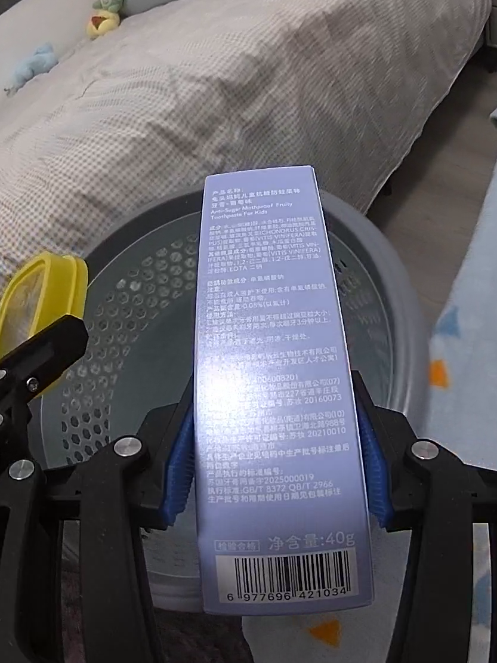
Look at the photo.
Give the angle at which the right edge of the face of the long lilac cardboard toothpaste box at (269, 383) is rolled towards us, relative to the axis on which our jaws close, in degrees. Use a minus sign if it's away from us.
4

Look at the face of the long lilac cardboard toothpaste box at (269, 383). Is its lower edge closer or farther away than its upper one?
closer

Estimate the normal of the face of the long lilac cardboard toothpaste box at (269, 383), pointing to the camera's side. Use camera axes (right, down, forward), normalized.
[-0.14, -0.42, -0.90]

